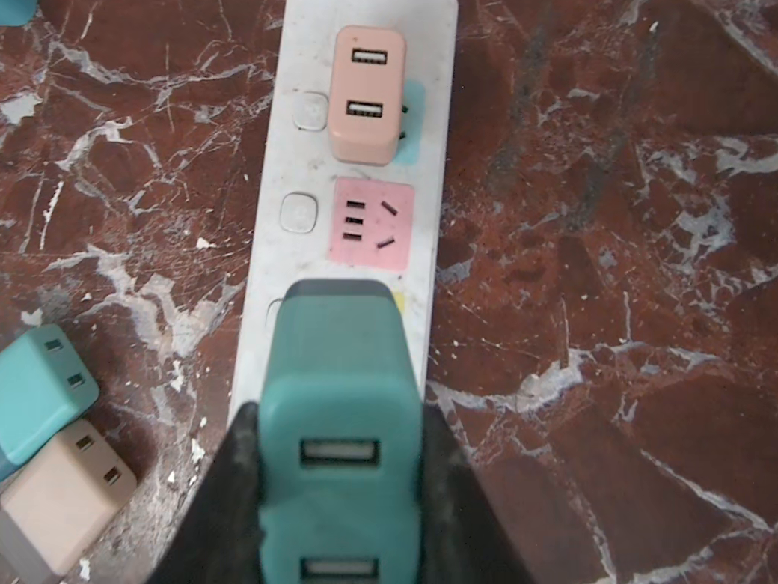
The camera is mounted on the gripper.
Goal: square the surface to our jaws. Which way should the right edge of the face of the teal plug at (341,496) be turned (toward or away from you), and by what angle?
turn it 1 degree away from me
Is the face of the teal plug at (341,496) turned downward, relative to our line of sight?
yep
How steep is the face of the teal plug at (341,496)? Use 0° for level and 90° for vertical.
12 degrees
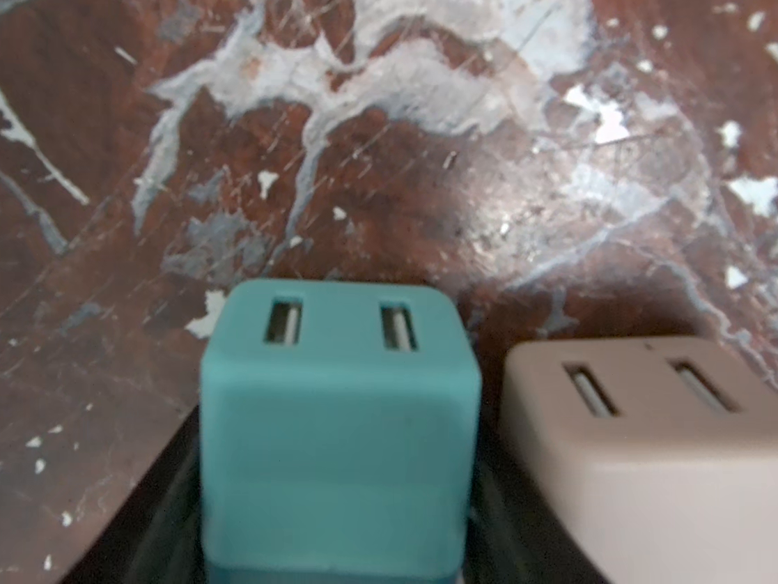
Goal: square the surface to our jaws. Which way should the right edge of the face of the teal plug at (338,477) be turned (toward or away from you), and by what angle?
turn it 1 degree away from me
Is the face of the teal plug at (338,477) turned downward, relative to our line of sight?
yep
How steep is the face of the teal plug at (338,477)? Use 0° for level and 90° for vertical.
8 degrees
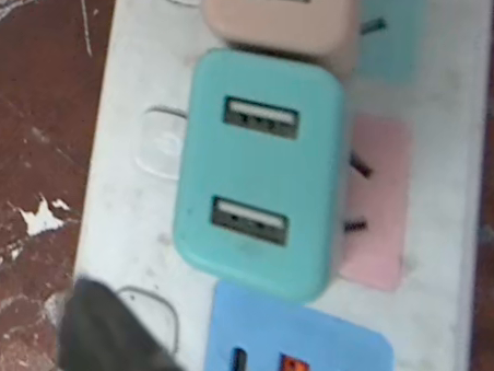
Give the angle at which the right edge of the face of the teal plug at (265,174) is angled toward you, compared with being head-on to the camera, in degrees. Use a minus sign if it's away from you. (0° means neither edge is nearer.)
5
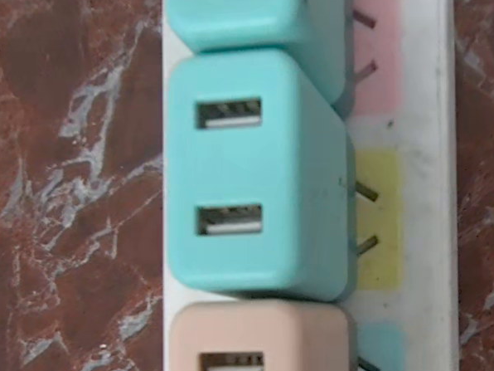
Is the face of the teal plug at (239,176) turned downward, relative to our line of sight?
nope
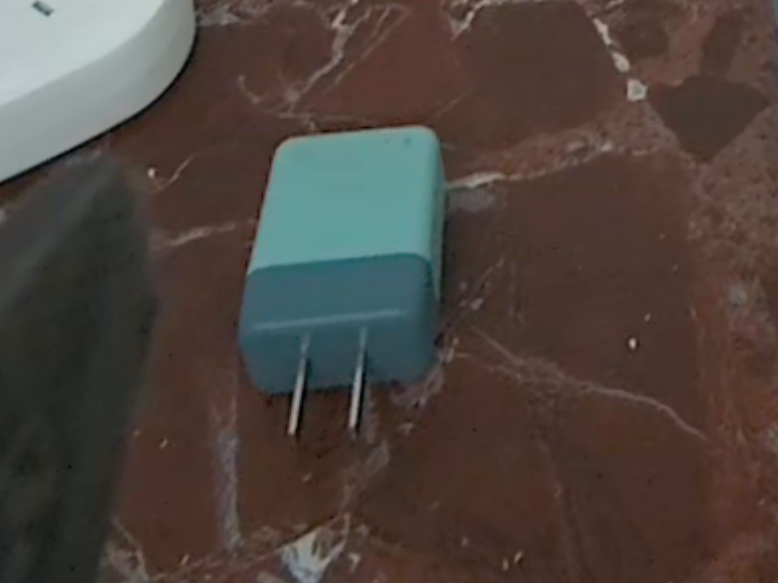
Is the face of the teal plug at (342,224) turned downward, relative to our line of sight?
nope
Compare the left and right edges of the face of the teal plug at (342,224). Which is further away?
left
